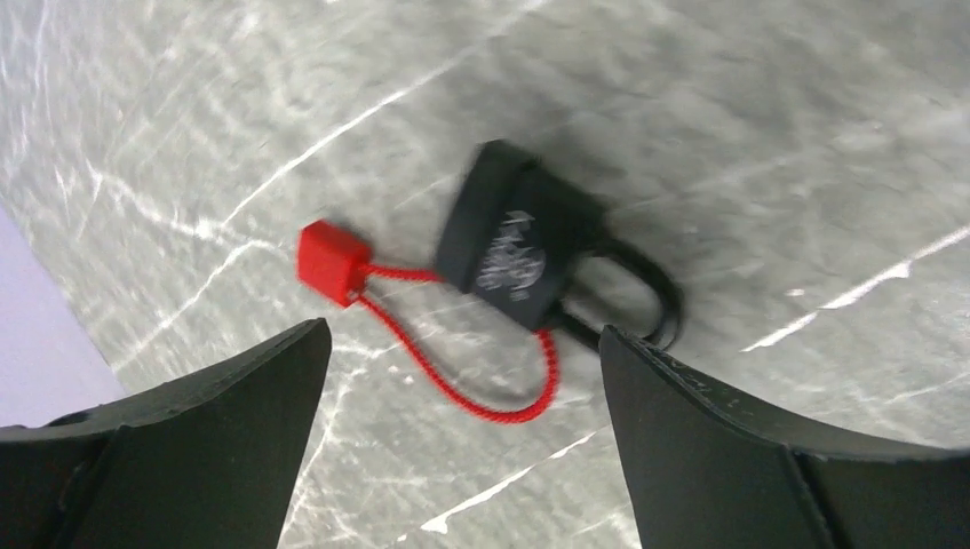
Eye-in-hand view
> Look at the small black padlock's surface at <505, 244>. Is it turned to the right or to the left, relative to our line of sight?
left
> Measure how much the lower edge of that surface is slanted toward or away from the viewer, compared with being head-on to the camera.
away by 19 degrees
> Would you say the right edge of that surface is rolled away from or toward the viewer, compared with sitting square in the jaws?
toward
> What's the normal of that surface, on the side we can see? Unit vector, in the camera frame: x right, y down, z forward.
(-0.50, 0.34, -0.80)
